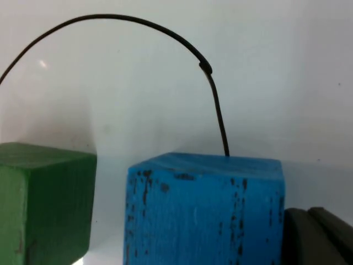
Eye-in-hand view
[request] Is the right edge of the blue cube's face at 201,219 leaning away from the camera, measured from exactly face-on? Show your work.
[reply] Normal (right, down, forward): [-0.24, -0.02, -0.97]
Result: no
